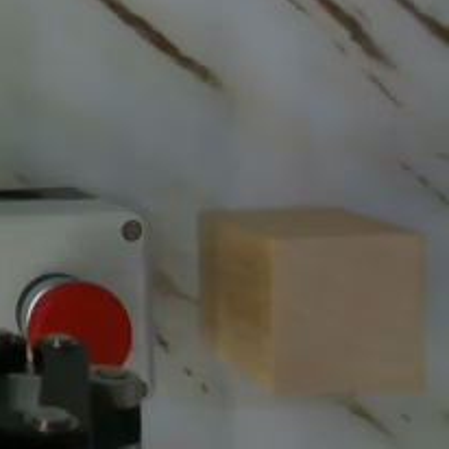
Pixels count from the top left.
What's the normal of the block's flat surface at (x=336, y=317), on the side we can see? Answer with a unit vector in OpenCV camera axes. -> [0.38, 0.12, -0.92]
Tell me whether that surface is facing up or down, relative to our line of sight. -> down
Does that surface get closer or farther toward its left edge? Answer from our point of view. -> closer
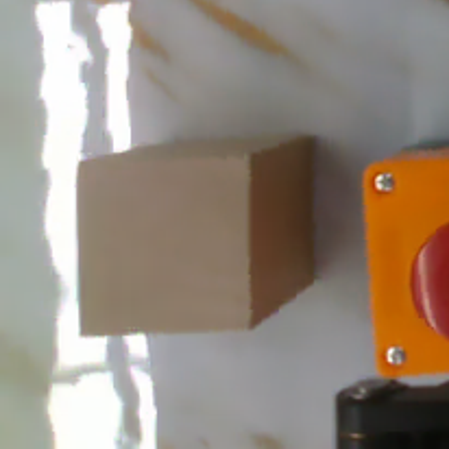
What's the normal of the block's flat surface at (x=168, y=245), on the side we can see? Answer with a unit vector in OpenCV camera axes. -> [-0.38, 0.21, -0.90]
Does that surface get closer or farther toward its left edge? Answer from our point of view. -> farther
